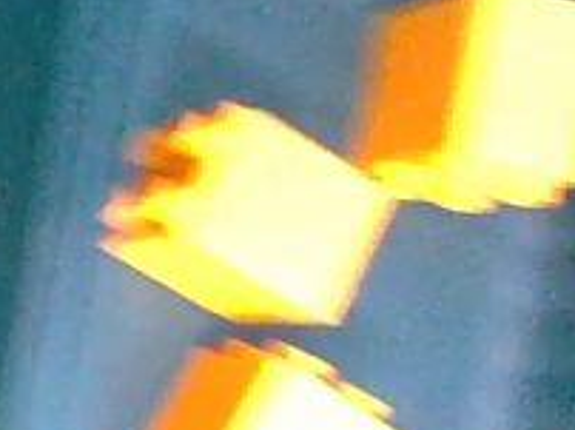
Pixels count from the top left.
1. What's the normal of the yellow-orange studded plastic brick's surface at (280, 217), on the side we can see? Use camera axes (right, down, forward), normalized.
x=0.60, y=-0.10, z=-0.79
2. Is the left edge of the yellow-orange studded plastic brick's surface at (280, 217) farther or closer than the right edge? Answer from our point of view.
closer
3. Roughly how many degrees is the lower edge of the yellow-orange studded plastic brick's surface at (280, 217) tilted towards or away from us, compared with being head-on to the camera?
7° towards
